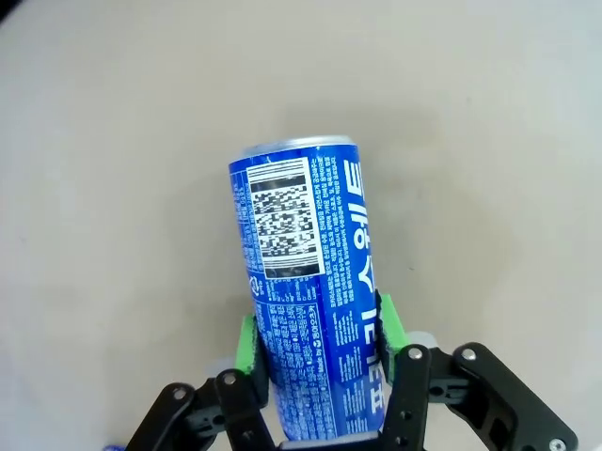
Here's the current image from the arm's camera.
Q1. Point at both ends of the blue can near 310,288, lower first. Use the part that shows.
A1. 329,438 and 292,139

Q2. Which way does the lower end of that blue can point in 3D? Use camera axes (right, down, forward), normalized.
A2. [0.12, 0.99, 0.03]

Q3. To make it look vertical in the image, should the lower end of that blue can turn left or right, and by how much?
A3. turn it left by 7 degrees

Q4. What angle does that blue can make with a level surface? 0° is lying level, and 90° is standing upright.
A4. 5 degrees

